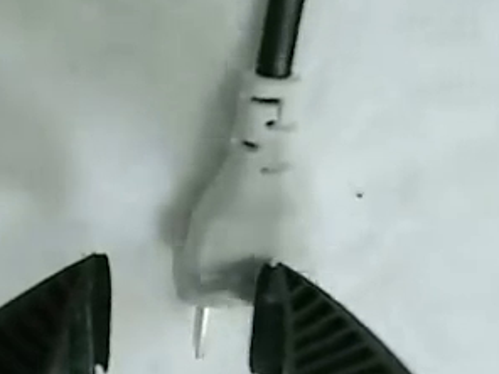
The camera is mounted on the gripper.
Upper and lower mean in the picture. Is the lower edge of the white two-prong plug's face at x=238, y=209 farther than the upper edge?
yes

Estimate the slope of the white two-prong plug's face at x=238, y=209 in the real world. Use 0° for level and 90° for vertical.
1°

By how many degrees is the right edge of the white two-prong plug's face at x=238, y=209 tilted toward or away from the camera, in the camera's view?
away from the camera by 3°

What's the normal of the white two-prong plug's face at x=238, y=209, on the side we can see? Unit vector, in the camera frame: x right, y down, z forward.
[0.06, 0.56, -0.83]

